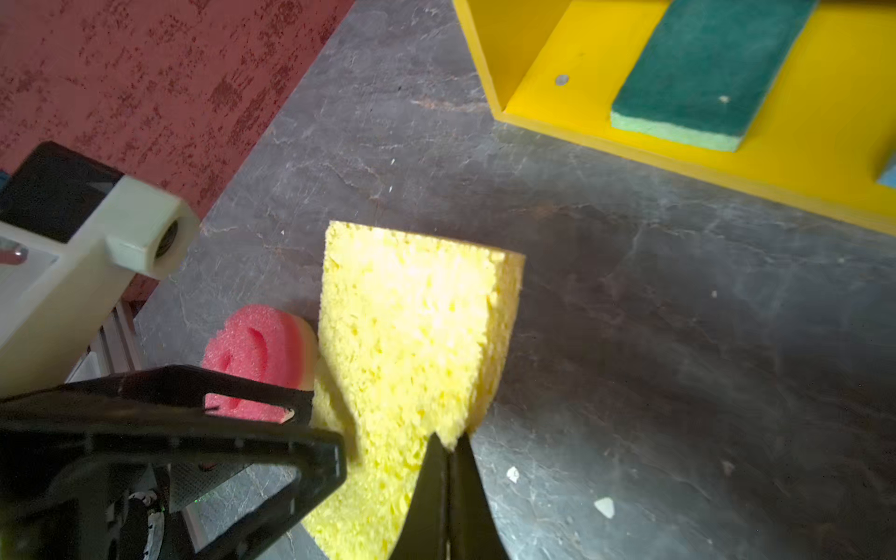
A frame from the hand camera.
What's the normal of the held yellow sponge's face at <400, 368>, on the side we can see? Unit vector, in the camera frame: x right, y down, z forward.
x=-0.60, y=0.01, z=-0.80
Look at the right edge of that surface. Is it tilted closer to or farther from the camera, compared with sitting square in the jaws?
closer
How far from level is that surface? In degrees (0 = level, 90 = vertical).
22 degrees
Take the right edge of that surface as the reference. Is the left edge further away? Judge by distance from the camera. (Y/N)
Y
